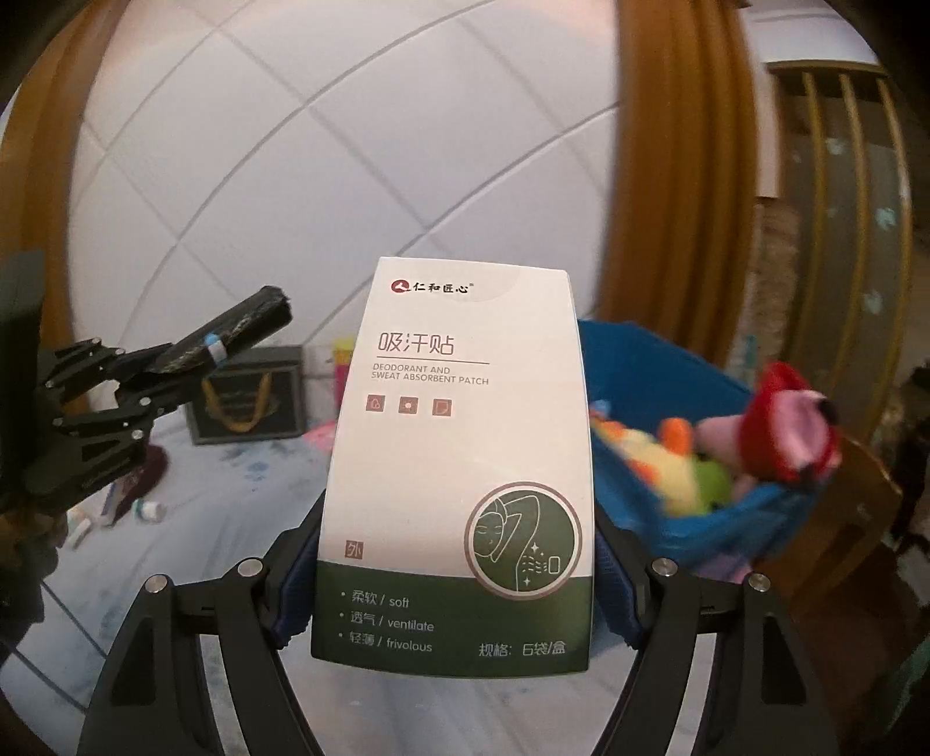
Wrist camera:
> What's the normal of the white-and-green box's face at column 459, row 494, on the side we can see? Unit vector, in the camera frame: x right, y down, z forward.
x=0.07, y=-0.47, z=-0.88
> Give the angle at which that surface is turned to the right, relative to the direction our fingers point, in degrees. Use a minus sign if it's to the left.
4
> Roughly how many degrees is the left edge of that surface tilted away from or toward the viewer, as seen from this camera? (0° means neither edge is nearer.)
3 deg toward the viewer
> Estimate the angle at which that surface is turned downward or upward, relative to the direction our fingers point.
40 deg upward
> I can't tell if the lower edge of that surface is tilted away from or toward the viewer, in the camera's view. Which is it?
toward the viewer
